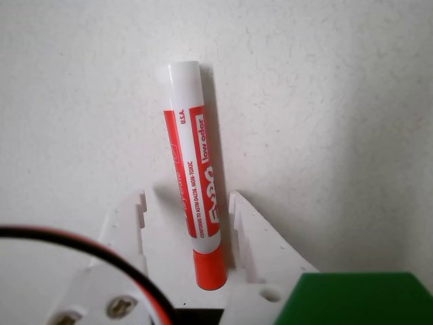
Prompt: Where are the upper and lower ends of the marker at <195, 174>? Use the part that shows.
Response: <177, 62> and <214, 289>

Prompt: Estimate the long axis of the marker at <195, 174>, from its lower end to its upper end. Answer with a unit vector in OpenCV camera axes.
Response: [-0.11, -0.93, -0.35]

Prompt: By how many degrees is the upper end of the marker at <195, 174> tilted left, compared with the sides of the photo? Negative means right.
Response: 9

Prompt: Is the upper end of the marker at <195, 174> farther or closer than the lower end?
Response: Closer.

